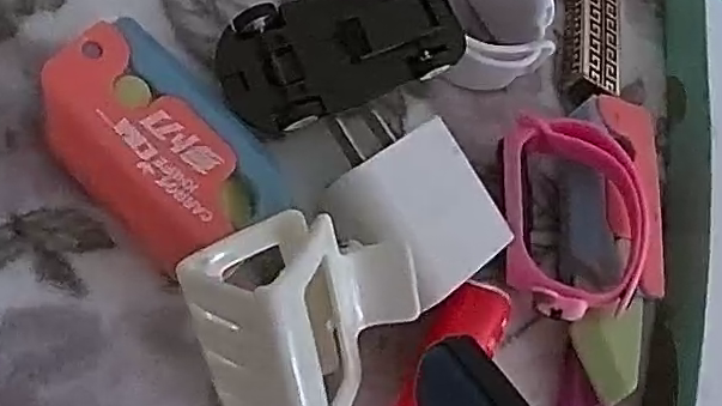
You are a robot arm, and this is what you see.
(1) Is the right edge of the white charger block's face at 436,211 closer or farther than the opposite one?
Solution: Farther
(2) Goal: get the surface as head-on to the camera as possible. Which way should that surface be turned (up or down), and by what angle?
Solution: Turn it 19° down
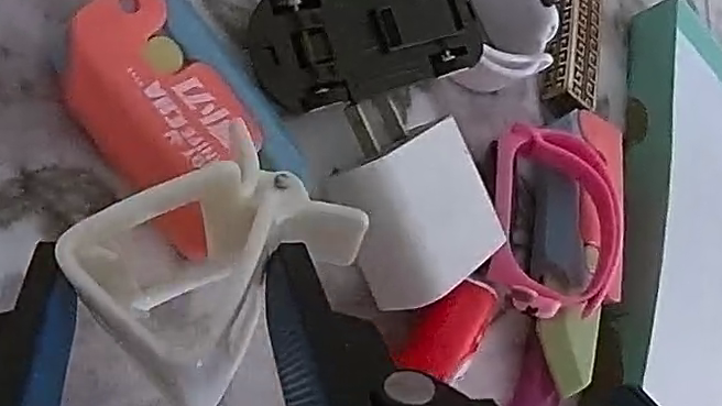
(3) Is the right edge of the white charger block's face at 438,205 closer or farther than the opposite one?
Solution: Farther
